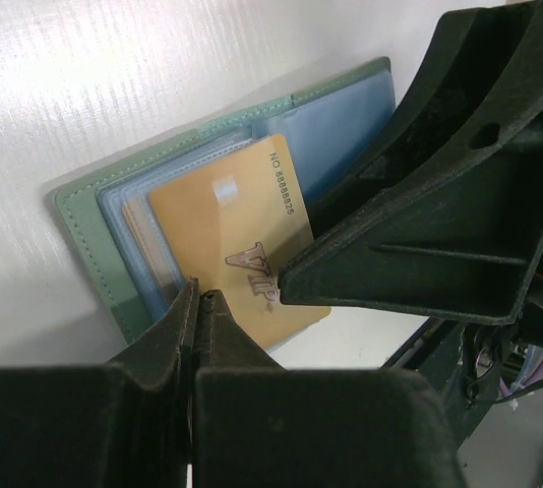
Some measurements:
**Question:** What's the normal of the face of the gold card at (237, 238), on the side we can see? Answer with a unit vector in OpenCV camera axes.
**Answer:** x=0.43, y=0.25, z=-0.87

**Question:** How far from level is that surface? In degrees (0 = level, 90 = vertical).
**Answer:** 18°

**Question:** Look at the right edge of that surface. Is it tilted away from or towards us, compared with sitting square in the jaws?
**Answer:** away

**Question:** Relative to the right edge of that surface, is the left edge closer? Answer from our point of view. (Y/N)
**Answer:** Y

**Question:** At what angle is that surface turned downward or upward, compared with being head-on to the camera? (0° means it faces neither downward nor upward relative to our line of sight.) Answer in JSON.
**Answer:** {"direction": "down", "degrees": 14}

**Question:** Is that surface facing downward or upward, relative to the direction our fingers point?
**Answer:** up

